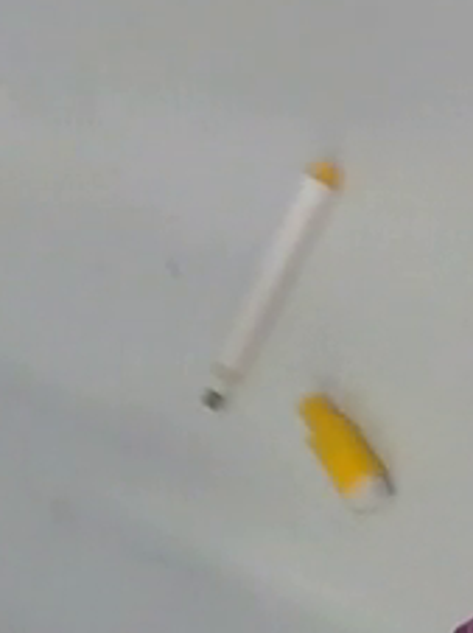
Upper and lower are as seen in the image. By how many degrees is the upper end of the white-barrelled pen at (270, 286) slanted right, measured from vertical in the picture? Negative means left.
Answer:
27
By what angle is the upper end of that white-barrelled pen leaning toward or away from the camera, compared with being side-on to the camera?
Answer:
7° toward.
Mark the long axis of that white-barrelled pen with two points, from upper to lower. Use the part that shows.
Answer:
(332, 162) and (209, 407)
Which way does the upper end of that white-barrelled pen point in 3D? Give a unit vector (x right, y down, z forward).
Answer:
(0.45, -0.88, -0.15)
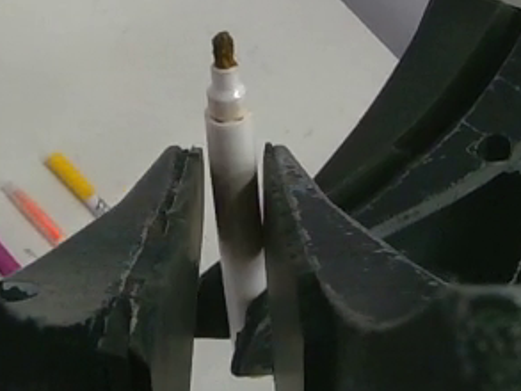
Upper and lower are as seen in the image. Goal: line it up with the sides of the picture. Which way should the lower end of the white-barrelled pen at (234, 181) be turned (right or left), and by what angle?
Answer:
Turn it 5° left.
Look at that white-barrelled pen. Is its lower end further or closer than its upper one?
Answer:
Further.
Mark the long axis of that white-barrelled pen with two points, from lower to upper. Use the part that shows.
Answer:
(248, 338) and (221, 32)
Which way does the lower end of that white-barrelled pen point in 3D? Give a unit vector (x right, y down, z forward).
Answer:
(0.05, 0.82, 0.57)
